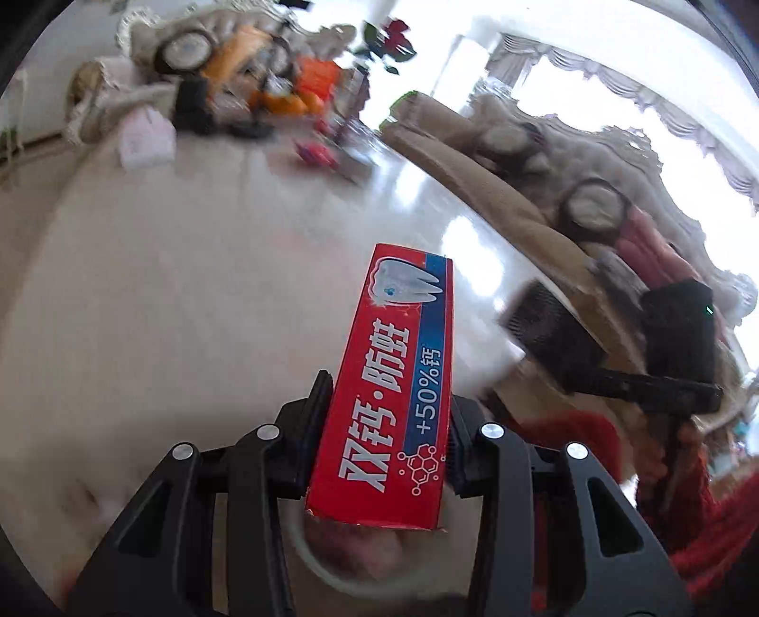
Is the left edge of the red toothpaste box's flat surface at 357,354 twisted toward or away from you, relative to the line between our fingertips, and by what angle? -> 3° toward me
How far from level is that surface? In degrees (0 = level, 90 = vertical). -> 18°
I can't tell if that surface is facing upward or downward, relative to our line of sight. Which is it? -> upward
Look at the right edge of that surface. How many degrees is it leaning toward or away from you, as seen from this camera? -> 0°
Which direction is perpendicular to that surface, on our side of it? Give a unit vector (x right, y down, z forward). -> x=0.07, y=-0.66, z=-0.75
